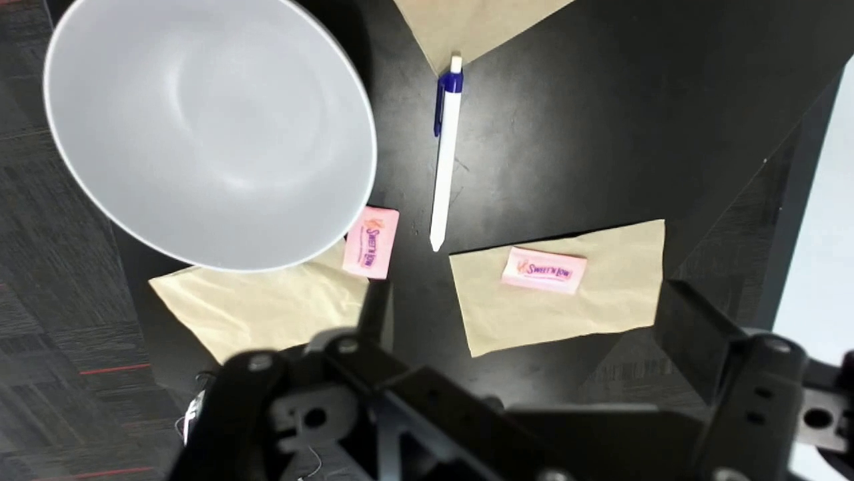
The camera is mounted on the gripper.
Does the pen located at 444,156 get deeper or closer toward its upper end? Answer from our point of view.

Closer

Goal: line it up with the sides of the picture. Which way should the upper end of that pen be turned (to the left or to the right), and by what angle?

Turn it 5 degrees to the left

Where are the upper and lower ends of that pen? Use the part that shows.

453,54 and 437,251

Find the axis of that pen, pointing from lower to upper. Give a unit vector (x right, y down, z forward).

x=0.06, y=-0.84, z=-0.54

